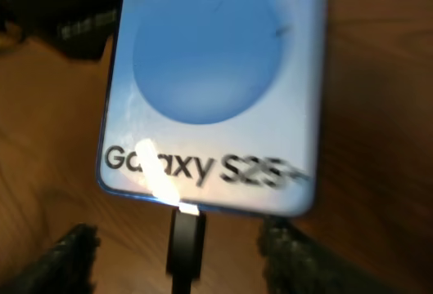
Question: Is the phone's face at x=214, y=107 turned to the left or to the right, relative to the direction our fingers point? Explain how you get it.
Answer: Normal (right, down, forward): [-0.13, -0.15, -0.98]
Fingers: [-0.15, -0.42, 0.90]
Result: left

